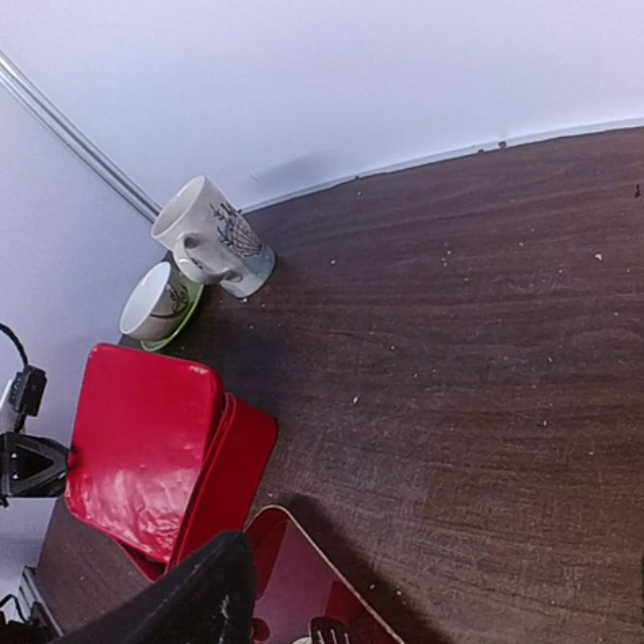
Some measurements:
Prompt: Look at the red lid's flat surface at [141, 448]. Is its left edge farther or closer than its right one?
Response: Farther

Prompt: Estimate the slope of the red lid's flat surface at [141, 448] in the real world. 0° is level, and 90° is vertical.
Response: 23 degrees

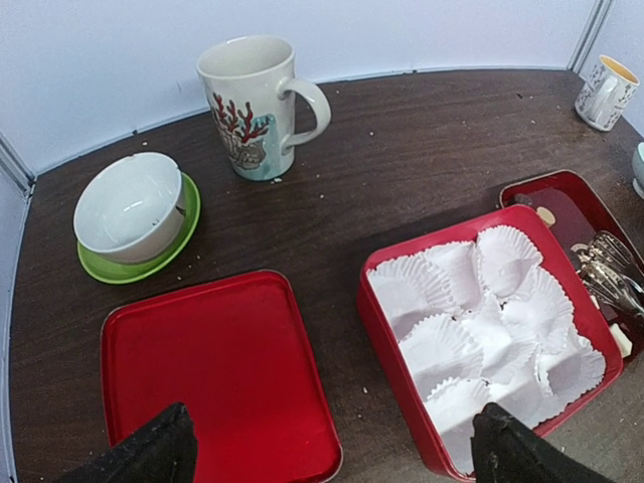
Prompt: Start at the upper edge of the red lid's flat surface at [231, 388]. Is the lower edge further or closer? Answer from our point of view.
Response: Closer

